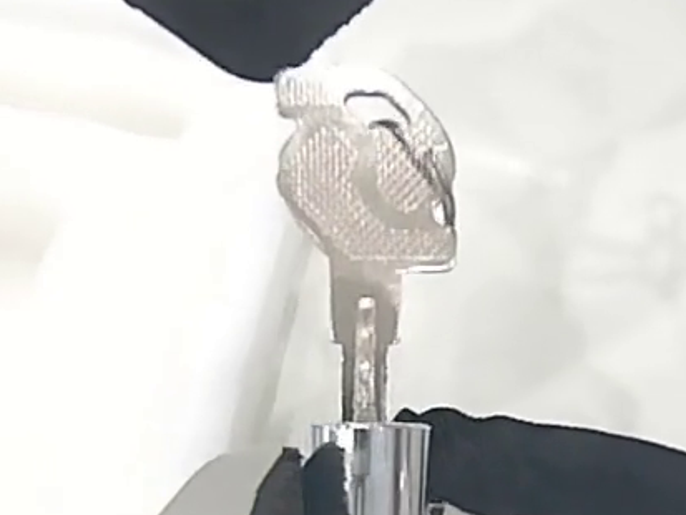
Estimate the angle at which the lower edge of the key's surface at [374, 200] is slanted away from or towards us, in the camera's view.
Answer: 9 degrees towards us
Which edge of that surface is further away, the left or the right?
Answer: The right edge
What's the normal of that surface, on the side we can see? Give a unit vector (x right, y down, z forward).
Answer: [0.11, -0.09, -0.99]
